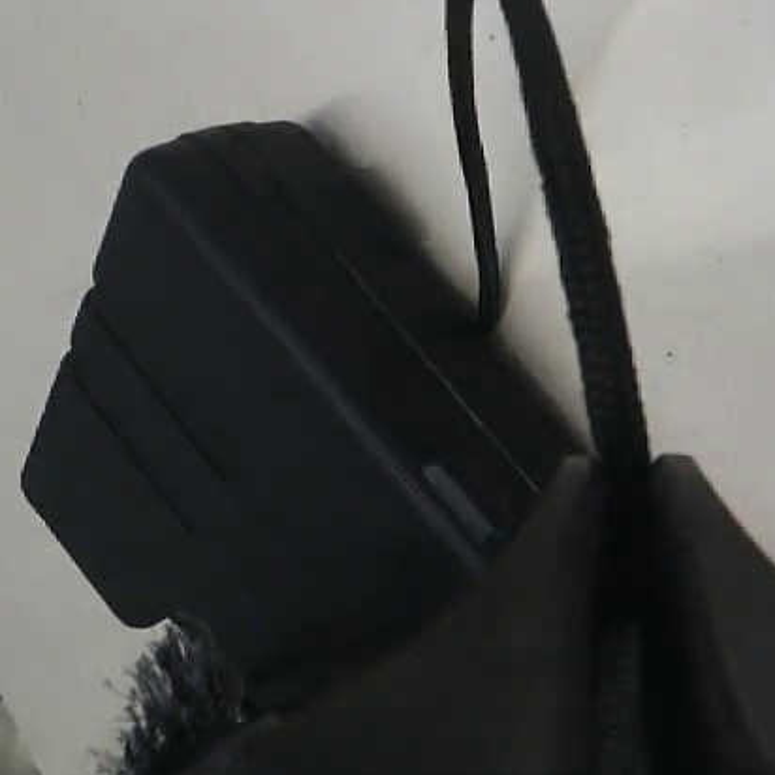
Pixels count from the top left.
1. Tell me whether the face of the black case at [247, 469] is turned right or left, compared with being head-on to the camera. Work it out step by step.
Normal (right, down, forward): x=-0.68, y=0.39, z=-0.63
Result: left
